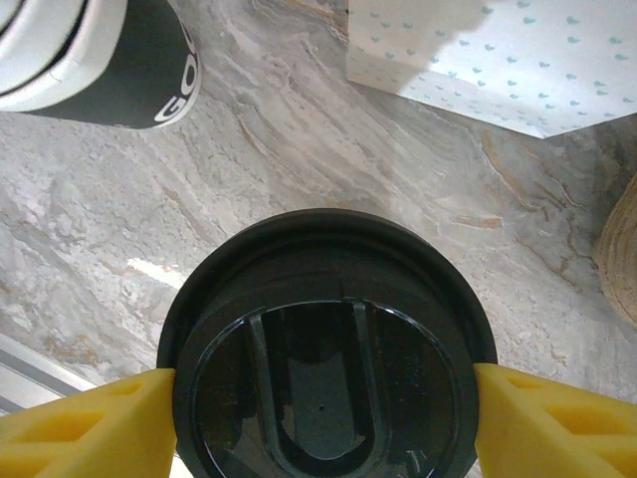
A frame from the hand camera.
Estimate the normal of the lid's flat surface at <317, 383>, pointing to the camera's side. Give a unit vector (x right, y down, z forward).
x=-0.04, y=0.19, z=-0.98
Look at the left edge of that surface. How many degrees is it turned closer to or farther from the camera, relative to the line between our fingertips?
Farther from the camera by 2°.
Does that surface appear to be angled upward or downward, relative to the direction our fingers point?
Upward.
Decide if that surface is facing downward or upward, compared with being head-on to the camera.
Downward.
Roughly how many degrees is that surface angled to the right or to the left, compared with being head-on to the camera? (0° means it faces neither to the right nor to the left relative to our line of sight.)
To the left by 3°.
